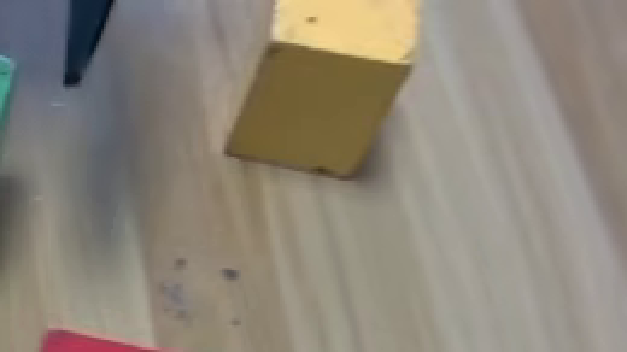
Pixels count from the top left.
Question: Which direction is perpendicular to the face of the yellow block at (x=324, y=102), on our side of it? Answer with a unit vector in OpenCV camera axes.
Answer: x=0.06, y=0.55, z=-0.83

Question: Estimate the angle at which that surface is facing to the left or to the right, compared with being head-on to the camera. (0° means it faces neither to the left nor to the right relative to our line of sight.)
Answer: 5 deg right

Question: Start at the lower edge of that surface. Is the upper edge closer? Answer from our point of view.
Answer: Yes

